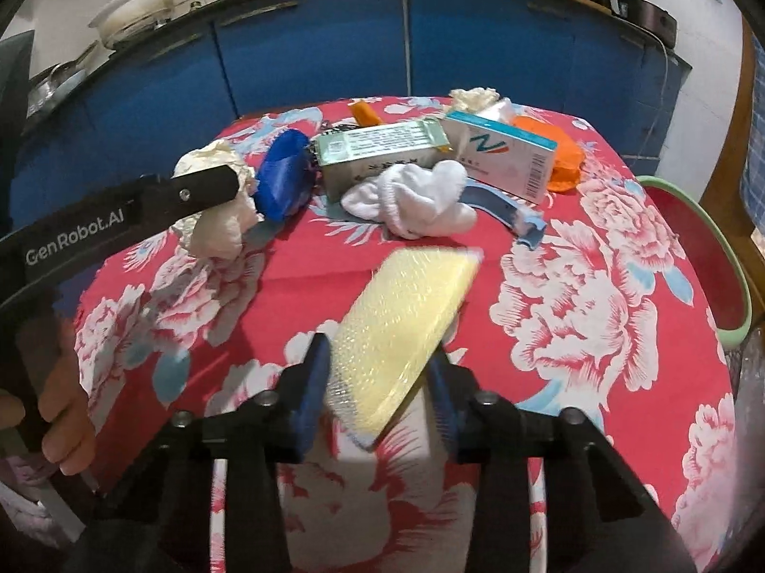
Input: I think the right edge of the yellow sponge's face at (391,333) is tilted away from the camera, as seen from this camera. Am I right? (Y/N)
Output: N
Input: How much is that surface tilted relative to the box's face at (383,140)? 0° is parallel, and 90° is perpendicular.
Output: 40 deg
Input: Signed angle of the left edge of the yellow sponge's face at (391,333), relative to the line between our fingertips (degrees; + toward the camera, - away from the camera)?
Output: -28
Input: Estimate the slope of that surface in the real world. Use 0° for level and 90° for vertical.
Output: 22 deg
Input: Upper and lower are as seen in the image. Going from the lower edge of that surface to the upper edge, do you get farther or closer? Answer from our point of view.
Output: farther
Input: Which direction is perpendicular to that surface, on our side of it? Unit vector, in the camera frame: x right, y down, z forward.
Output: x=-0.45, y=-0.56, z=-0.70
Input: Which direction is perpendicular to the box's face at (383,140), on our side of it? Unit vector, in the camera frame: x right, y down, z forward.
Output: x=0.04, y=-0.18, z=-0.98
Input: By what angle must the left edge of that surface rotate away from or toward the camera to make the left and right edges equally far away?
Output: turn it 3 deg away from the camera
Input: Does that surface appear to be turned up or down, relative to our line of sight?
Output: up
